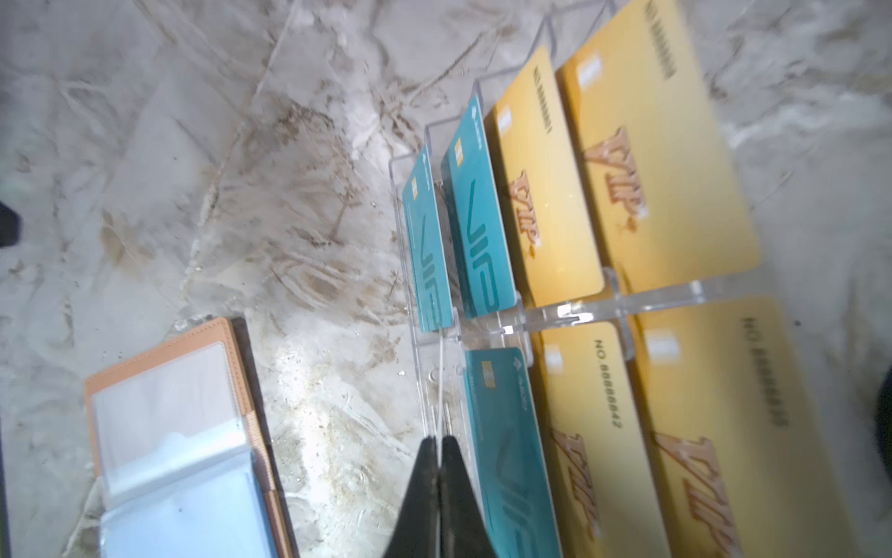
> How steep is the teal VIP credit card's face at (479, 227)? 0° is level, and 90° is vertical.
63°
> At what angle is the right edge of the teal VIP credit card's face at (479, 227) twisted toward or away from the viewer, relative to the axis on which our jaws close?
toward by 67°
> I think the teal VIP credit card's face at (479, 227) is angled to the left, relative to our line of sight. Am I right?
yes
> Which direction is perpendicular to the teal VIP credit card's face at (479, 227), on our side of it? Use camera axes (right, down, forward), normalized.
[-0.91, 0.07, -0.41]
